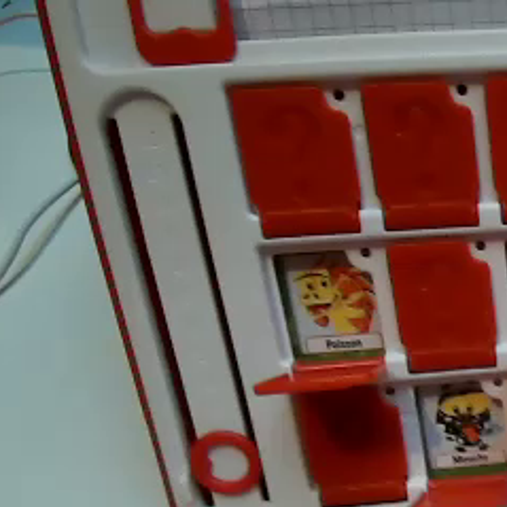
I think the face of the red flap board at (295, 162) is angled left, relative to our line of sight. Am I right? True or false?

True

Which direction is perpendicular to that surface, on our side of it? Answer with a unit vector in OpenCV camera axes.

(-0.32, 0.06, -0.95)

